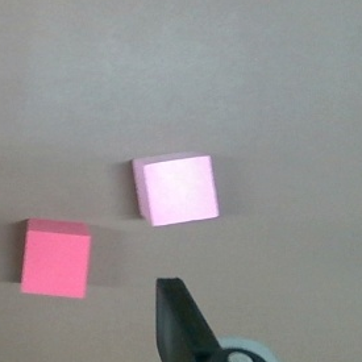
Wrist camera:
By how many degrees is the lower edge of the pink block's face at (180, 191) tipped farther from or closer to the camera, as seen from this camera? 8 degrees farther from the camera
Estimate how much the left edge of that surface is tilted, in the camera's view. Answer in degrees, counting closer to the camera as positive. 15
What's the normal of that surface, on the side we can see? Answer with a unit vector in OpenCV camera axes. x=0.25, y=0.11, z=-0.96
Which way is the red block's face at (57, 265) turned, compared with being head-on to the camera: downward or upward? downward
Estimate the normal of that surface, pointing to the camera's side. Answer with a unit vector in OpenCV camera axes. x=0.26, y=0.12, z=-0.96
